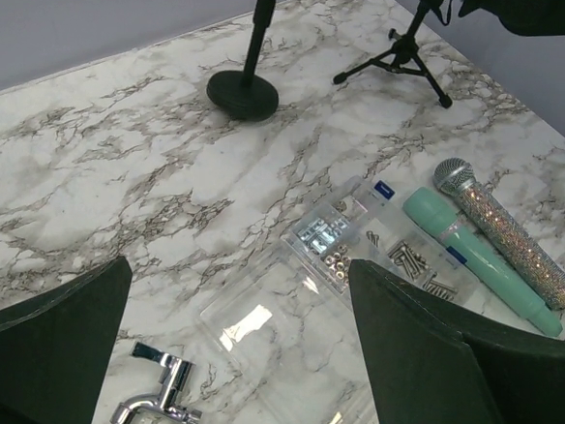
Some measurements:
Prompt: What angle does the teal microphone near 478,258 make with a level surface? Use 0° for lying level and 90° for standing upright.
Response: 4°

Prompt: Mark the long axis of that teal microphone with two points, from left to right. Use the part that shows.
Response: 411,195 and 560,333

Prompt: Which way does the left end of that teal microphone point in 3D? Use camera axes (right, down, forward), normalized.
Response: [-0.68, -0.71, 0.21]

